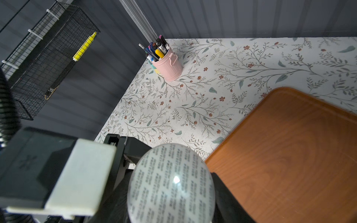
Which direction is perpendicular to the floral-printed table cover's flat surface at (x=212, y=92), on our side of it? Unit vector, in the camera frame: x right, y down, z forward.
x=-0.45, y=-0.41, z=-0.79
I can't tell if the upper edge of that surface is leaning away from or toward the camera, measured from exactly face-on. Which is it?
Away.
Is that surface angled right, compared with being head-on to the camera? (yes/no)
No.
